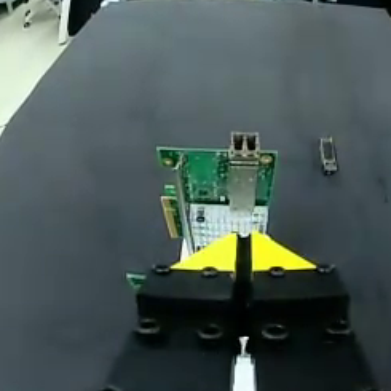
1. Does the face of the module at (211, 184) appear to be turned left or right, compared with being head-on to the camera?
left
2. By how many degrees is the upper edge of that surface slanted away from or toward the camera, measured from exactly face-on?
toward by 38°
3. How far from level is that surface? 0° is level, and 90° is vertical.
76°
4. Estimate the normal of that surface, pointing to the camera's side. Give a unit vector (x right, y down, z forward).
x=-0.39, y=0.60, z=-0.70
